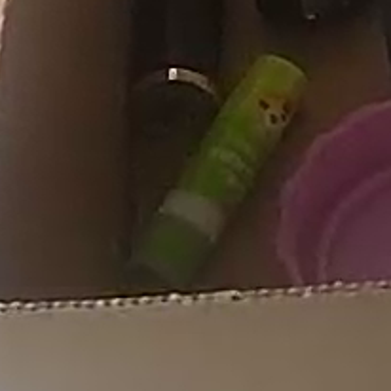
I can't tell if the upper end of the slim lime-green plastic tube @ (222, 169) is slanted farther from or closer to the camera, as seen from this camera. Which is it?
farther from the camera

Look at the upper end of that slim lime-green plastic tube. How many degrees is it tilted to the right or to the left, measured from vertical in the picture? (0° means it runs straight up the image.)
32° to the right

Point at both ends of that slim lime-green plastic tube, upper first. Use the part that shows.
(290, 59) and (154, 279)

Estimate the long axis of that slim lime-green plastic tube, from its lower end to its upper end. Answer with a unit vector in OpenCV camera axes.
[0.47, -0.75, 0.46]

